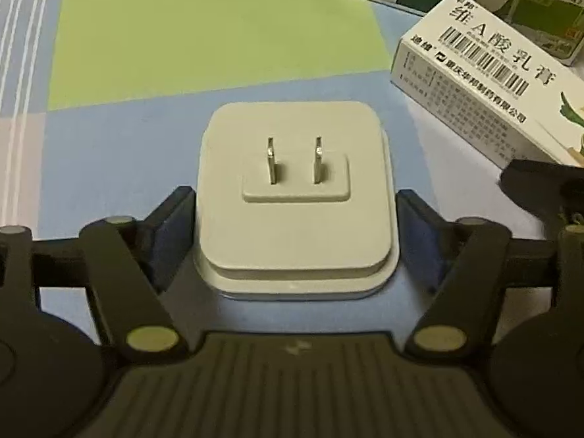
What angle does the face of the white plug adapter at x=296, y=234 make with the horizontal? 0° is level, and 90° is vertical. 1 deg.
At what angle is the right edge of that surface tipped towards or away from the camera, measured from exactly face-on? 0 deg.
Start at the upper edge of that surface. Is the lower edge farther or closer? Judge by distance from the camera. Closer.
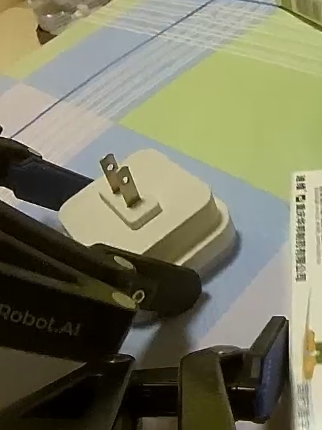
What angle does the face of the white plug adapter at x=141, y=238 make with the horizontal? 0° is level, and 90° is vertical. 2 deg.
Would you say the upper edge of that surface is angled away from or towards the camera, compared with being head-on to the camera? Away.
